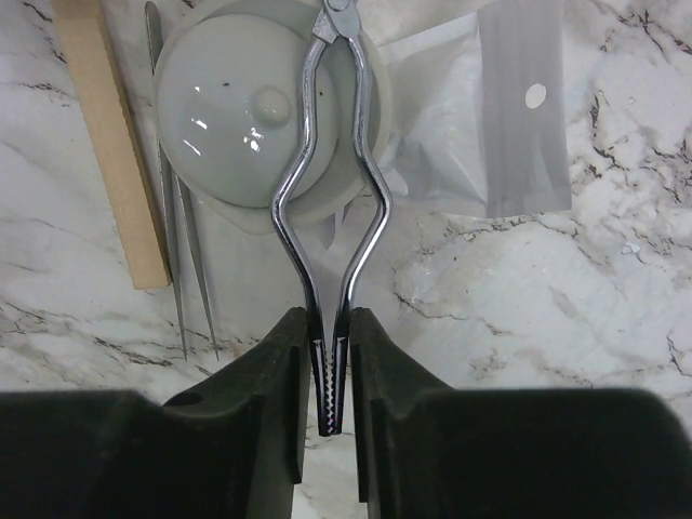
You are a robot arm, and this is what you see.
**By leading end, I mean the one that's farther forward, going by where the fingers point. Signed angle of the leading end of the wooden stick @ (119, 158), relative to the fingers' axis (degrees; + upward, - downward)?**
60

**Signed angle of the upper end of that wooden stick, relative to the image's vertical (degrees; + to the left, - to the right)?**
16

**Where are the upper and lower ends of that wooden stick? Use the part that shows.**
(72, 0) and (157, 288)

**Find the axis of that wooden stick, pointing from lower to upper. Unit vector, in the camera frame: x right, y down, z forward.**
[-0.12, -0.94, -0.33]

